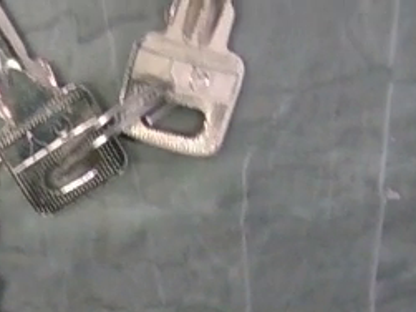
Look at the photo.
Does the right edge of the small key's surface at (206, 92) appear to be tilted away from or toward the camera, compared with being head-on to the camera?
away

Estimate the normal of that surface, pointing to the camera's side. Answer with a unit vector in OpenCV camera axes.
[0.17, 0.10, -0.98]

